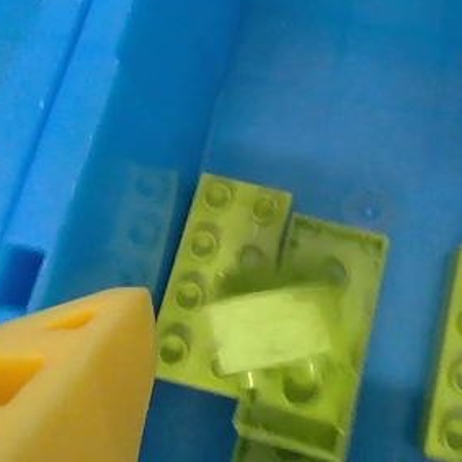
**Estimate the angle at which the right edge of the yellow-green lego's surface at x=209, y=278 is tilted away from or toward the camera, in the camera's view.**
8° toward.

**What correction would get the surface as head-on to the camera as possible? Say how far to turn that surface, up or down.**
Turn it 4° down.

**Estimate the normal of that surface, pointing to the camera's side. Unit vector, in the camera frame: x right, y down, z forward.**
x=-0.10, y=-0.14, z=-0.98

